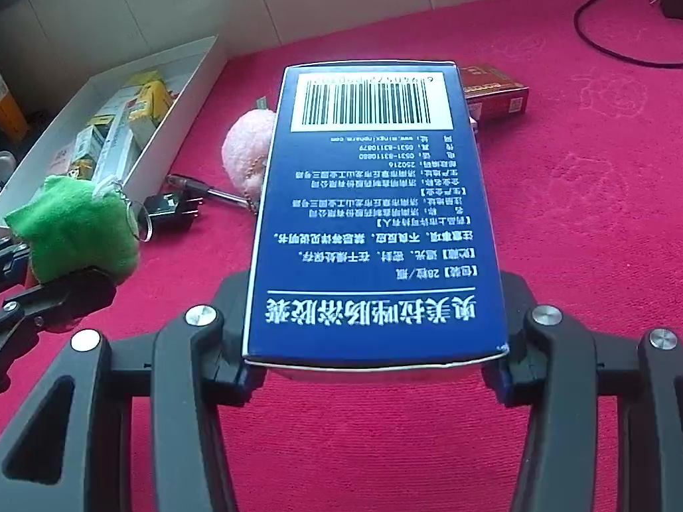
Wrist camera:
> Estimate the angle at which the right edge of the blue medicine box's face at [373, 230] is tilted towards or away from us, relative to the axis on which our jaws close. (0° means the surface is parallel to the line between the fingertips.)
0 degrees.
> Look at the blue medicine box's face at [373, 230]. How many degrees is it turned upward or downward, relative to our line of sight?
Up by 25 degrees.
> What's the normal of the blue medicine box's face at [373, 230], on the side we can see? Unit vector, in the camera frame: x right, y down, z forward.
(-0.06, -0.37, -0.93)
